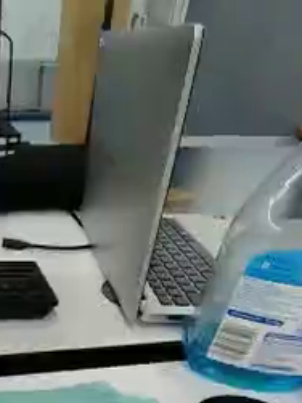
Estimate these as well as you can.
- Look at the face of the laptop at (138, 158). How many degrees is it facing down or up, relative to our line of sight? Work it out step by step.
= Normal (right, down, forward): [-0.94, -0.02, -0.34]
Result: 4 deg up
